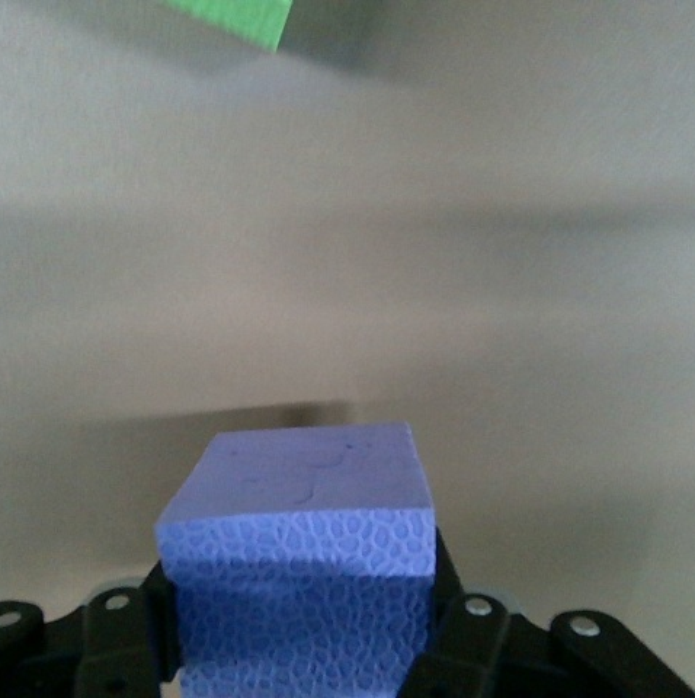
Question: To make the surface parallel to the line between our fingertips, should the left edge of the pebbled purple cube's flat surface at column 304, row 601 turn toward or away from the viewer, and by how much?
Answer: Turn it toward the viewer by 2 degrees.

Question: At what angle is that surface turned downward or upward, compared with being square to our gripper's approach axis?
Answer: Downward by 5 degrees.

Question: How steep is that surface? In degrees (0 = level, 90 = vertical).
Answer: 14 degrees.

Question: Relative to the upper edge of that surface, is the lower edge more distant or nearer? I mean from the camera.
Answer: More distant.

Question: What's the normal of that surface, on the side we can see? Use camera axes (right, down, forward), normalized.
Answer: (-0.03, 0.17, -0.98)

